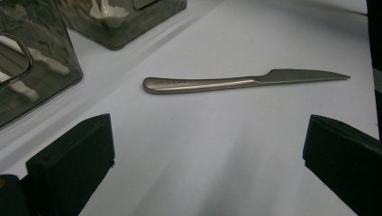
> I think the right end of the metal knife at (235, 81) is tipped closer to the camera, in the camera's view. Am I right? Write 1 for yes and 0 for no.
0
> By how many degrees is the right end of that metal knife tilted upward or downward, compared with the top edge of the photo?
up by 5°
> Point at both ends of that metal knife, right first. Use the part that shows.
(350, 71) and (144, 90)
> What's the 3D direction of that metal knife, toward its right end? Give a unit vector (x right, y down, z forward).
[0.97, -0.11, 0.22]
